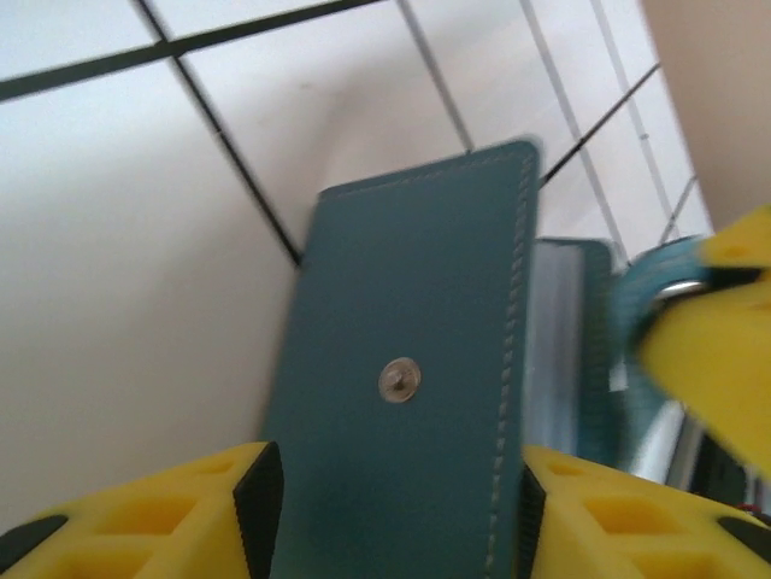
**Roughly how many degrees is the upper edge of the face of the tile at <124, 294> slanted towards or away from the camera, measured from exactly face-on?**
7 deg away.

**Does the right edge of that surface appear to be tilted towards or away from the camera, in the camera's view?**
Away.

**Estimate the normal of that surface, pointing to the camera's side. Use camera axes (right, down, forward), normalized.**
[0.66, -0.13, -0.74]

